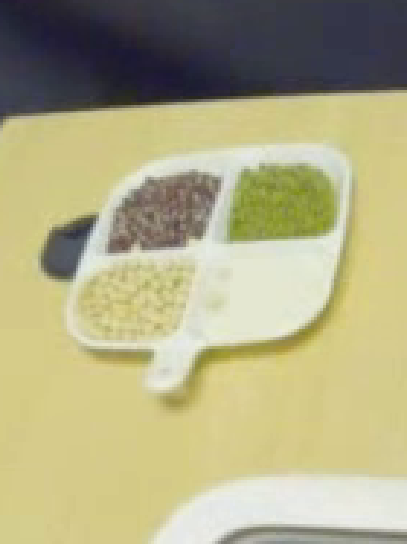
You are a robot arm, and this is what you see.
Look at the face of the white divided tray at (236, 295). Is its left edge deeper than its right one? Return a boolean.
True
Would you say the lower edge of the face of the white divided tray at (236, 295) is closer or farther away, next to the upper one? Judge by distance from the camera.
Closer.
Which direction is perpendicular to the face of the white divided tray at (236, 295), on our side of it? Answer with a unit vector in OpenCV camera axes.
x=-0.29, y=-0.66, z=-0.69
